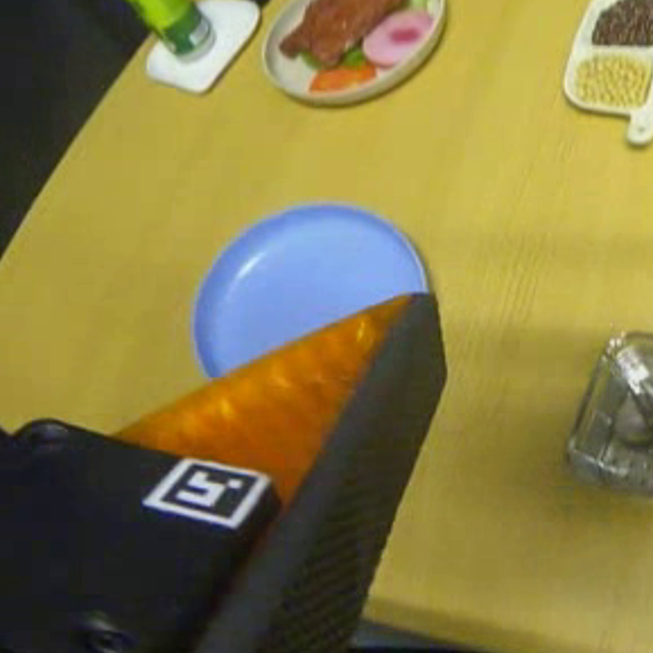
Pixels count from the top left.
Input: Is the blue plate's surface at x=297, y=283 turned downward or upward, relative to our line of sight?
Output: Up
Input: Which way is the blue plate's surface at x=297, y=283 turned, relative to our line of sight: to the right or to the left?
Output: Left
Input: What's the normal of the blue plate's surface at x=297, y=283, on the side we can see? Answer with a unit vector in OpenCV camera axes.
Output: x=-0.43, y=-0.34, z=-0.84
